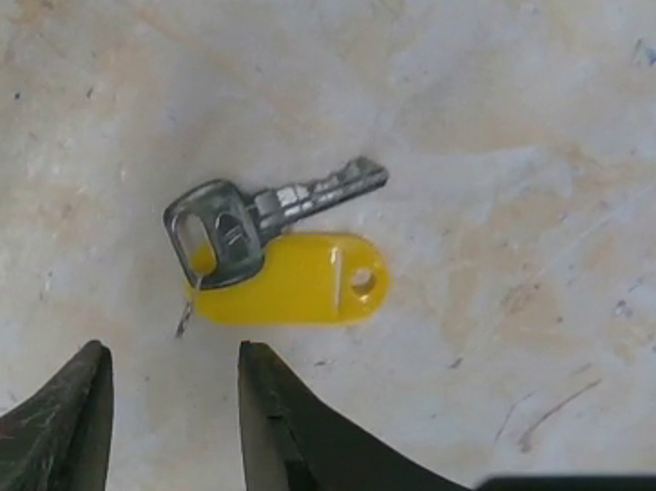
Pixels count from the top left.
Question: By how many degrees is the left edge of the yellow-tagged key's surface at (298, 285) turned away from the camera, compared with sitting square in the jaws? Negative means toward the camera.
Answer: 0

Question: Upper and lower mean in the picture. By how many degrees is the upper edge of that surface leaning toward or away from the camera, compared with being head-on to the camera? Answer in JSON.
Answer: {"direction": "toward", "degrees": 17}

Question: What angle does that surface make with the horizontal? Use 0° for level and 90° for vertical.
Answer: 2°.

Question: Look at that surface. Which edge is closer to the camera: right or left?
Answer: The left edge.

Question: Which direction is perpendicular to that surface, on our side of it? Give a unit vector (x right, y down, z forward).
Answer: x=0.18, y=0.24, z=-0.95

